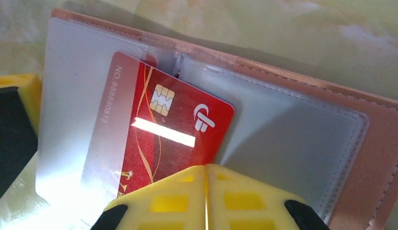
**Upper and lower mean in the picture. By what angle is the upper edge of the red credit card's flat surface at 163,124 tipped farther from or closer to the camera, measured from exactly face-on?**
closer by 18°

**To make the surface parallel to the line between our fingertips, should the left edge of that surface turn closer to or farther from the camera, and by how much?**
turn it closer to the camera by 20°

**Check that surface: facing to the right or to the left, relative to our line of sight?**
left

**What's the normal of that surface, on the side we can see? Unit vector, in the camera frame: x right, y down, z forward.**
(-0.36, 0.23, -0.90)

